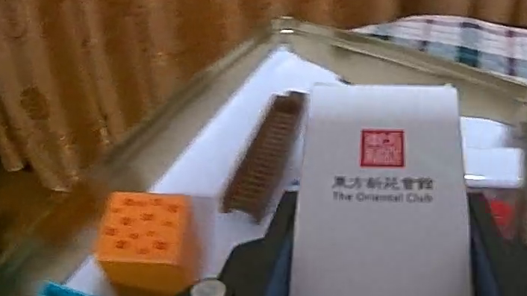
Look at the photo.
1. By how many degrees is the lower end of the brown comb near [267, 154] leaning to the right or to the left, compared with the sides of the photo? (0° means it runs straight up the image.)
Left by 23°.
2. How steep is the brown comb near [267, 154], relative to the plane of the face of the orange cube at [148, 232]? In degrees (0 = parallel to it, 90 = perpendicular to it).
2°.
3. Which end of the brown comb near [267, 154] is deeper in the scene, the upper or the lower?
Upper.
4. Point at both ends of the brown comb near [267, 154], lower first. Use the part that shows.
[239, 220] and [295, 89]
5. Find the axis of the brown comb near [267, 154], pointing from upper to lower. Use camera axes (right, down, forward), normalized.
(-0.31, 0.67, -0.67)
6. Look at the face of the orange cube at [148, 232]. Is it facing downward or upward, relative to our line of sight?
Up.
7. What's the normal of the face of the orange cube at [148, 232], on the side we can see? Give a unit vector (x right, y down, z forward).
(-0.02, -0.73, -0.68)
